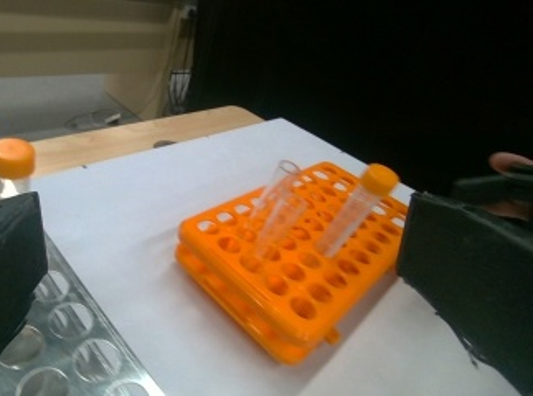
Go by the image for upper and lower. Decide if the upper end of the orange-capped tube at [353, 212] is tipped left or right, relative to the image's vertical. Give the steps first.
Ends: upper [388, 168]; lower [321, 253]
Result: right
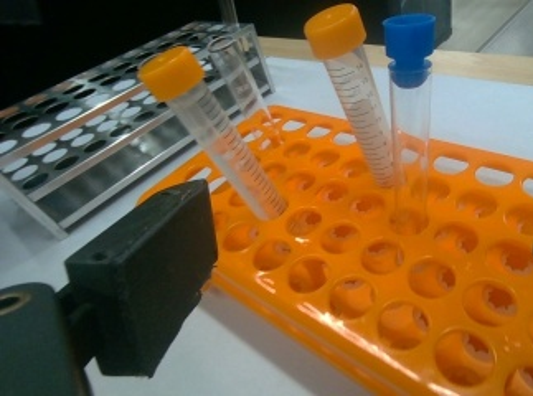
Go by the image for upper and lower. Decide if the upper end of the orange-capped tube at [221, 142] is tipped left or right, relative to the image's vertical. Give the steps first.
Ends: upper [157, 56]; lower [277, 217]
Result: left
